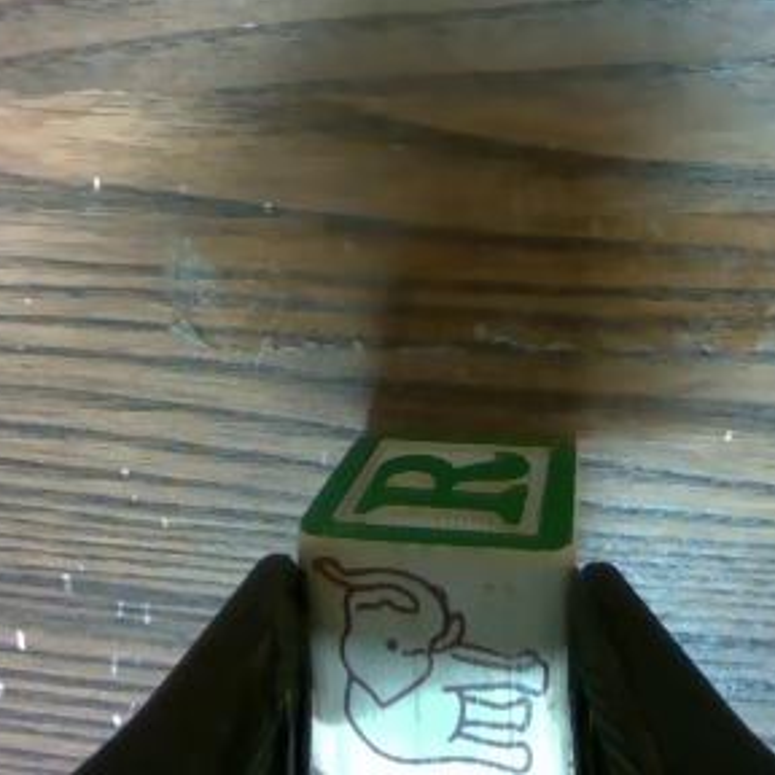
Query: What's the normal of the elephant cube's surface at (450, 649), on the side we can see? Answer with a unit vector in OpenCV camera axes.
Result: [-0.14, 0.22, -0.96]
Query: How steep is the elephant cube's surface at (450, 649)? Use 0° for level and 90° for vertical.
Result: 7 deg
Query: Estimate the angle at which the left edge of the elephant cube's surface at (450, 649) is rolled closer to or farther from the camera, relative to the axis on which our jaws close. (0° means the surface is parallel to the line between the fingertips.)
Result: 3 deg farther from the camera
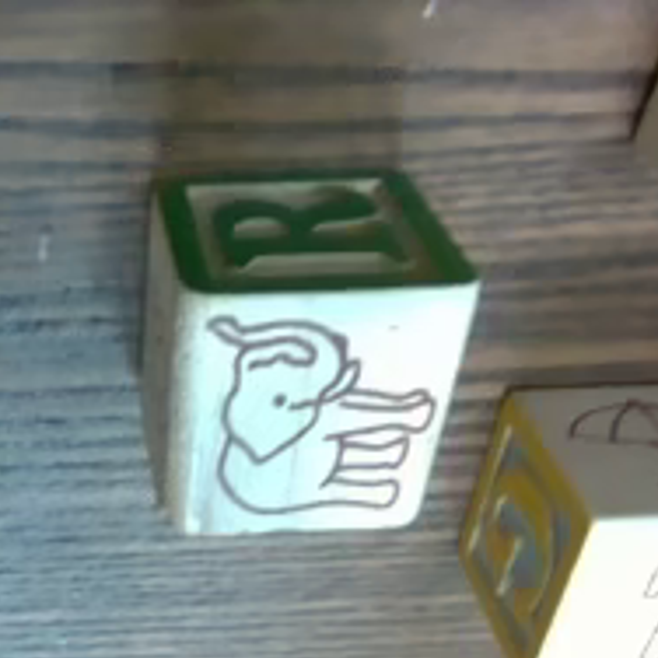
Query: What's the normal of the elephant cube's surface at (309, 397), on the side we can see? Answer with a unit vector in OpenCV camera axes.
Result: [0.23, 0.48, -0.85]
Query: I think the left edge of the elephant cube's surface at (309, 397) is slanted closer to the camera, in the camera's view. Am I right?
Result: yes
